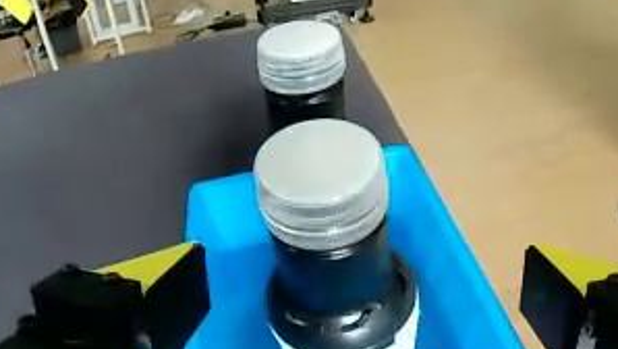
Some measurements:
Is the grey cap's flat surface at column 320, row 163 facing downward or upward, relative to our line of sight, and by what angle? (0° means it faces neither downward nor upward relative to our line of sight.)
45 deg up
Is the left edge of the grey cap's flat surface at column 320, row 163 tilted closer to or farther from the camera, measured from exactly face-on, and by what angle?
10 deg farther
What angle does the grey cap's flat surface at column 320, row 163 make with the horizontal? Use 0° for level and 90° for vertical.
4 deg
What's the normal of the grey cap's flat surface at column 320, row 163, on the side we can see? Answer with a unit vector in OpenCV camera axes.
[-0.14, -0.68, -0.72]
